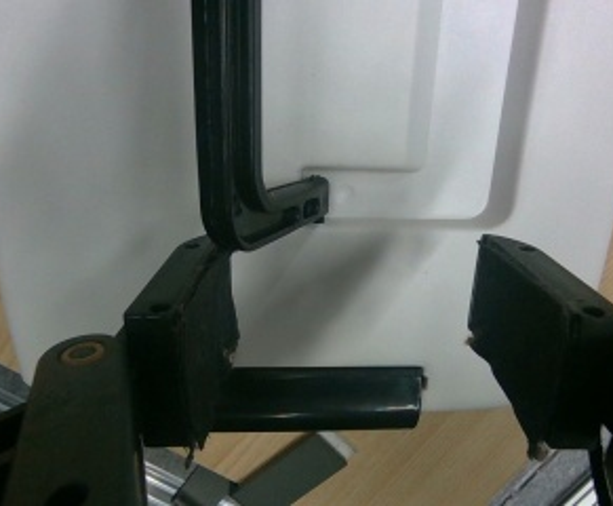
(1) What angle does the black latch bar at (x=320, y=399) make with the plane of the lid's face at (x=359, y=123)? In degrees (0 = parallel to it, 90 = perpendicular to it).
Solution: 0 degrees
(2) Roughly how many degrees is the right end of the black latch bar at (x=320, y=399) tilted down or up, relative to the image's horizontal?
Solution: 1 degree up
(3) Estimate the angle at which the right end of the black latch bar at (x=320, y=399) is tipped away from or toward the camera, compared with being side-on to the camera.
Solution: 2 degrees away from the camera
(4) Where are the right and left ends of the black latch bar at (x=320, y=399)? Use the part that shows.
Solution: (x=425, y=398) and (x=216, y=400)
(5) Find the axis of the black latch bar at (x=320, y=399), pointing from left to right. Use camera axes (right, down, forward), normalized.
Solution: [1.00, 0.00, 0.01]
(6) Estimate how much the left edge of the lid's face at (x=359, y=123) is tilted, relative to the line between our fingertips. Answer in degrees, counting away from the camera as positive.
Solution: -2
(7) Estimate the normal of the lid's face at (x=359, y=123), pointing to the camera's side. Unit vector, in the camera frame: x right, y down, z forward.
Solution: [0.02, 0.29, -0.96]
